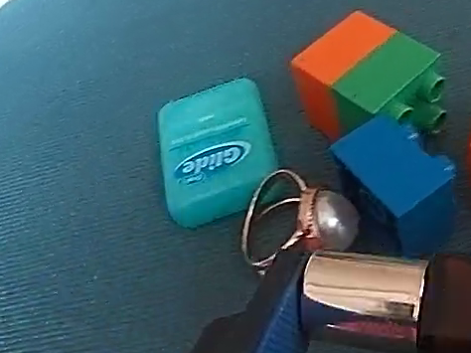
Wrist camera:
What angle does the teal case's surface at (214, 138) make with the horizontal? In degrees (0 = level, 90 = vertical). 1°
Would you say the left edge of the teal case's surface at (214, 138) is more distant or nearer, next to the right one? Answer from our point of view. More distant
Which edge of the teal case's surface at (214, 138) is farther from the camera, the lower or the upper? The upper edge
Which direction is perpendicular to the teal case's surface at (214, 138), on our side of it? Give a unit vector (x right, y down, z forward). [-0.31, -0.58, -0.76]
